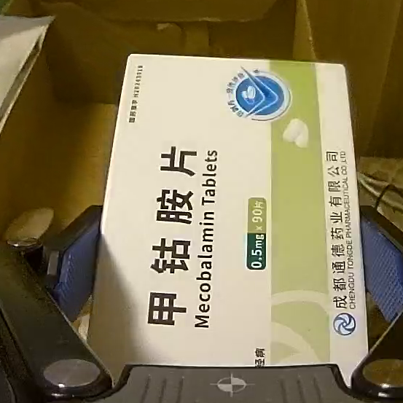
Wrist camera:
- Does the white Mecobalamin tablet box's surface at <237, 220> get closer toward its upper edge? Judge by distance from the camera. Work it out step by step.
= Normal (right, down, forward): x=-0.02, y=-0.39, z=-0.92
Result: Nope.
